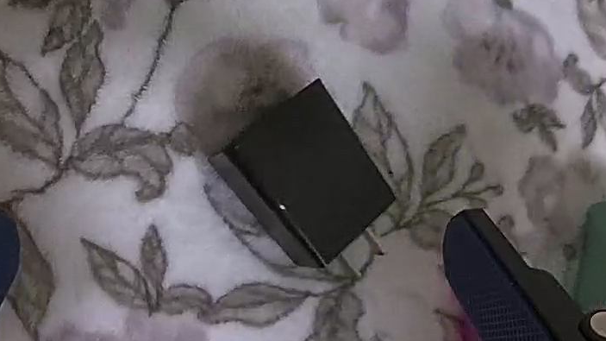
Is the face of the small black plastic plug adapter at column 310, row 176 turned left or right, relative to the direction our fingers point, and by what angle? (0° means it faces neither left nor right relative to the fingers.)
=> Right by 16°
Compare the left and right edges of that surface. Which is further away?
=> Right
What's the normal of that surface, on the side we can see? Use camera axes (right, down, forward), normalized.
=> (0.39, -0.07, -0.92)
